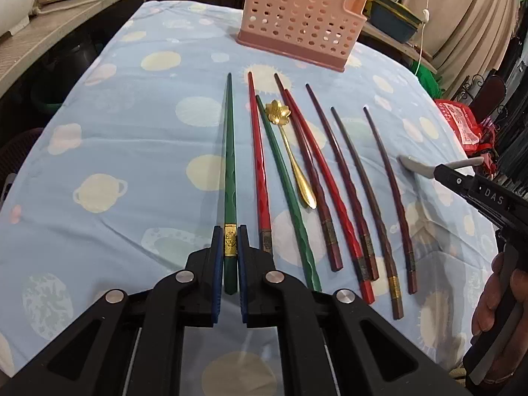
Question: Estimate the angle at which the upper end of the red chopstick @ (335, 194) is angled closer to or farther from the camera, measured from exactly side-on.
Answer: 25 deg farther.

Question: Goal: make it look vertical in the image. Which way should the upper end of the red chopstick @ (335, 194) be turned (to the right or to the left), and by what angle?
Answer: Turn it 22 deg right.

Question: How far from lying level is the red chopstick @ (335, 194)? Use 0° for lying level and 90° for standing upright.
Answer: 1 deg.

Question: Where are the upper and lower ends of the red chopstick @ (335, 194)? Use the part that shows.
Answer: (285, 89) and (370, 303)

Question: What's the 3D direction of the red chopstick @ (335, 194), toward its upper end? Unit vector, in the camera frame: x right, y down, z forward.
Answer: [-0.24, -0.88, 0.41]

